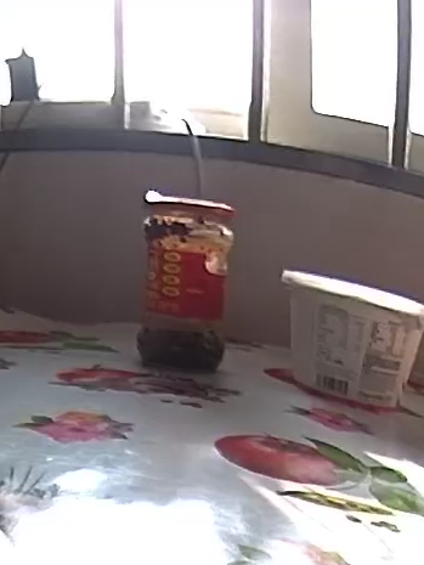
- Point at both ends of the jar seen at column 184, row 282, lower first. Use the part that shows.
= column 175, row 368 and column 190, row 196
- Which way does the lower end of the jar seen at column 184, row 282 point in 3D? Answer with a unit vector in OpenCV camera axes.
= x=-0.13, y=0.99, z=0.09
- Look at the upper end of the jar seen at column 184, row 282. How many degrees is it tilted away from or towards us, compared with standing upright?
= 1° towards
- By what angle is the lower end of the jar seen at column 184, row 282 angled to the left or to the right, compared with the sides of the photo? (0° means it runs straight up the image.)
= 5° left
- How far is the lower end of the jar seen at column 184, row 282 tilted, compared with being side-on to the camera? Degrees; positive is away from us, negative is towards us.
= 6
